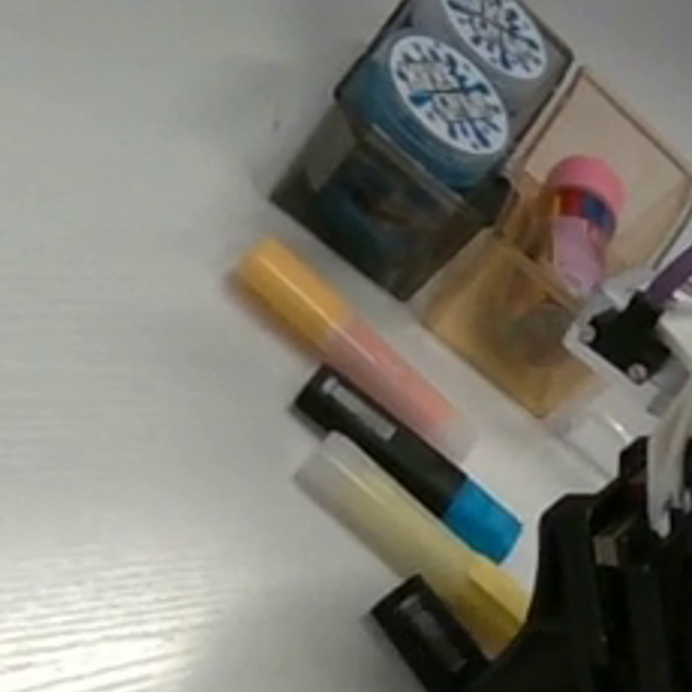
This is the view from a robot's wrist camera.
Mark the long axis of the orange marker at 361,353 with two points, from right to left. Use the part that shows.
468,448 and 248,253

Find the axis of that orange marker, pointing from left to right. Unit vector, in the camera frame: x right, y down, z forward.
(0.75, 0.65, 0.09)

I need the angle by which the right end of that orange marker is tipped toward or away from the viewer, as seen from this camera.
away from the viewer by 6 degrees

